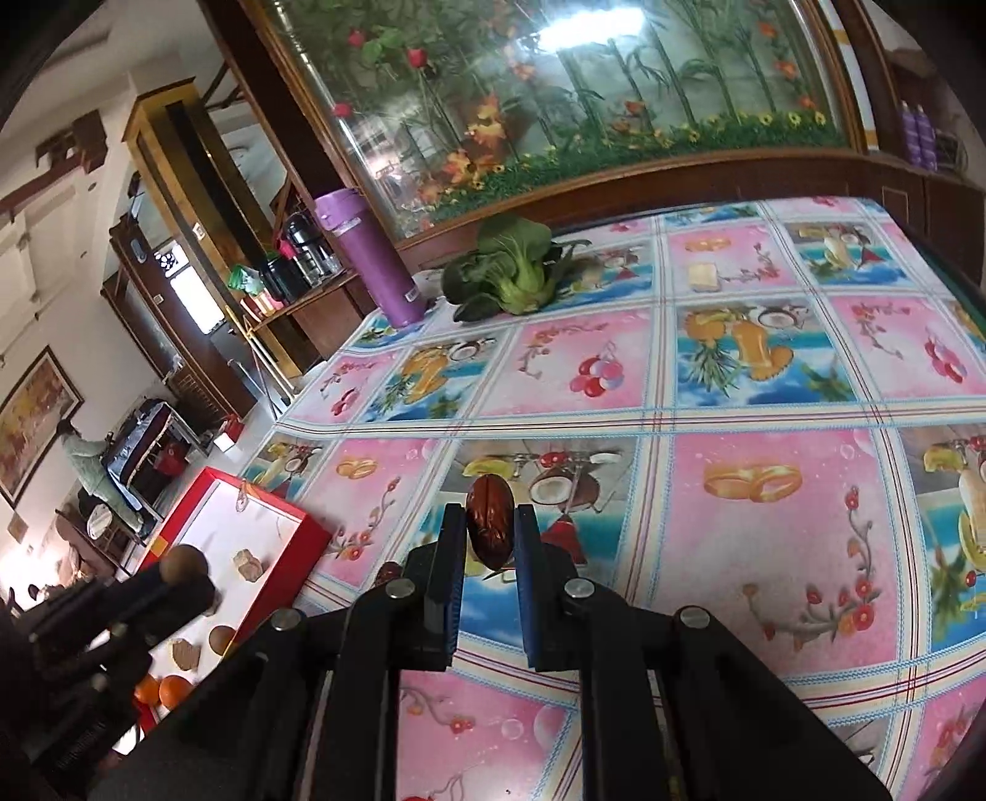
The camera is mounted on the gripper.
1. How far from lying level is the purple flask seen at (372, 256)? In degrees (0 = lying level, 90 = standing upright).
89°.
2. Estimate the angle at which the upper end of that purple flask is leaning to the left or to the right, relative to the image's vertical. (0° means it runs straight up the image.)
Left by 31°.
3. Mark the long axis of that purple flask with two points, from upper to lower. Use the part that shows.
(331, 189) and (413, 324)
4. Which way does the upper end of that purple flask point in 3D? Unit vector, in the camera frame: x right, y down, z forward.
(-0.41, -0.73, -0.55)
